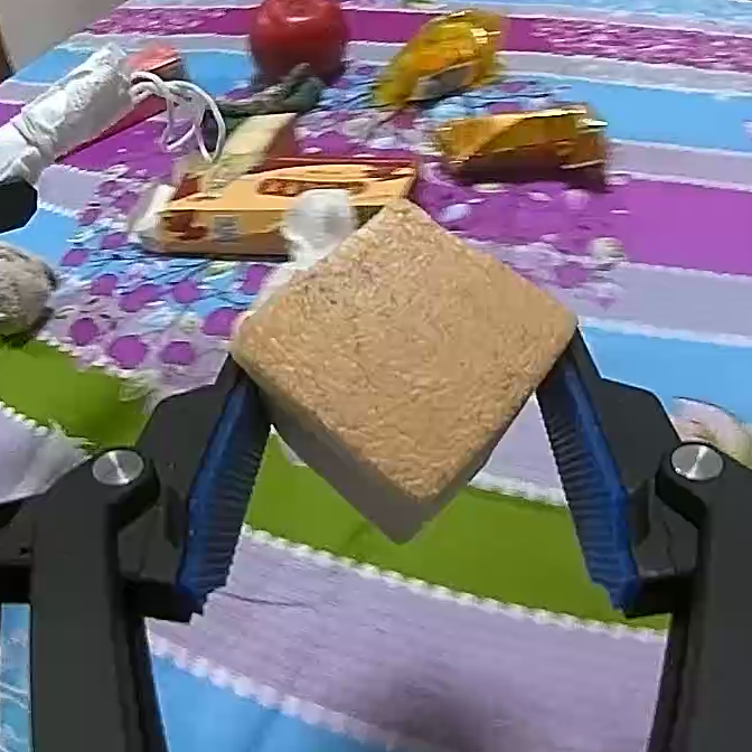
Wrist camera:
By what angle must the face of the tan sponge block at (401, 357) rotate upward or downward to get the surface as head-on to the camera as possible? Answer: turn it downward by 24 deg
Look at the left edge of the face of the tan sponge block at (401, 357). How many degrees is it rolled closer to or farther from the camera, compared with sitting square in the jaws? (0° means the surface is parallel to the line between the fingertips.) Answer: closer to the camera by 6 deg
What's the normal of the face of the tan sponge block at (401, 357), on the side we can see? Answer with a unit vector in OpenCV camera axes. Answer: x=0.06, y=-0.38, z=-0.92
